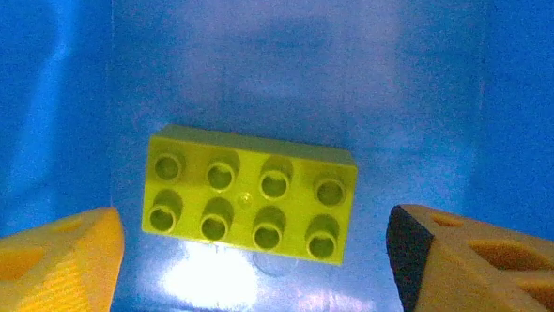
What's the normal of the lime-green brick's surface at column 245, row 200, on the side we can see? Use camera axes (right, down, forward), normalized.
x=-0.04, y=0.22, z=-0.97

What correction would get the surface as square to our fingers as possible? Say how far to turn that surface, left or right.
Turn it 6° right.

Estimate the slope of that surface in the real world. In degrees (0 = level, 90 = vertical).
4°.

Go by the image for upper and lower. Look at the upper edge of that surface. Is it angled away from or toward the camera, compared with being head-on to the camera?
Toward the camera.

